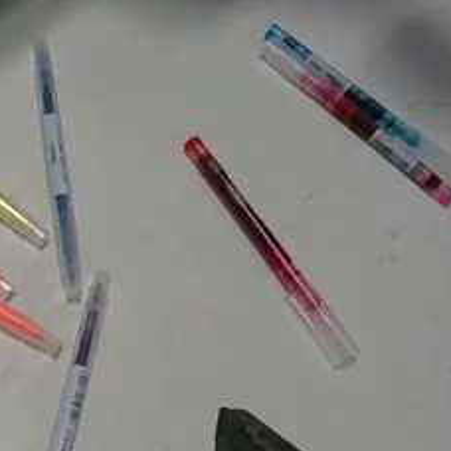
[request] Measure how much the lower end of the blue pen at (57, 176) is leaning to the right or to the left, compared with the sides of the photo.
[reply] 8° to the right
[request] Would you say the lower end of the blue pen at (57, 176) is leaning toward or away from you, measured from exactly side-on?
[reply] toward me
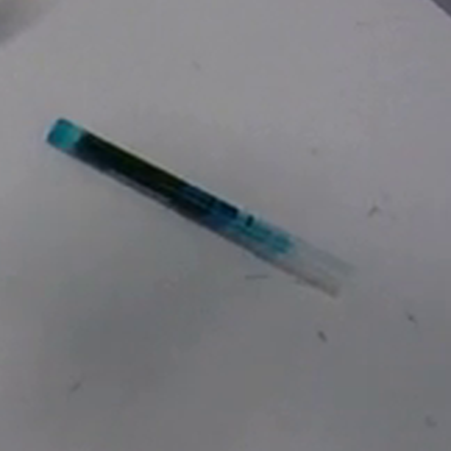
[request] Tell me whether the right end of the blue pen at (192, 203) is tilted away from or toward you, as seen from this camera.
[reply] away from me
